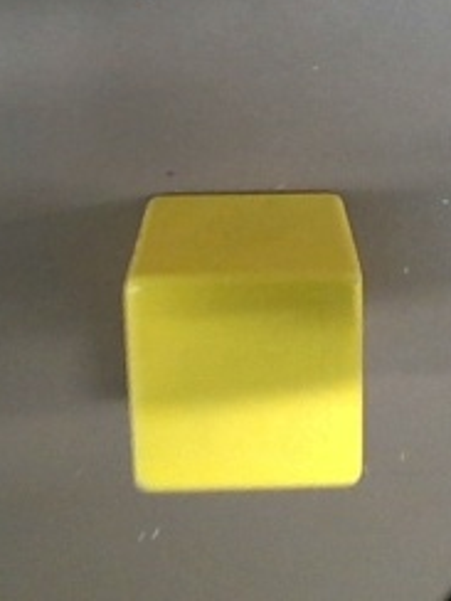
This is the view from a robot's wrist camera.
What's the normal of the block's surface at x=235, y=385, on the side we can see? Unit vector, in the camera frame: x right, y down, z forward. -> x=-0.05, y=0.40, z=-0.91
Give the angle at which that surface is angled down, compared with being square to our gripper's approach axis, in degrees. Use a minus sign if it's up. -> 0
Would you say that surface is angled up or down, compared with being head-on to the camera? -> down
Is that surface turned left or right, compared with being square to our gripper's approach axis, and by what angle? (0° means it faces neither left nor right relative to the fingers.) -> 1 degree left
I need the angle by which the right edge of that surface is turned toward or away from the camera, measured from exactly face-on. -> 2 degrees toward
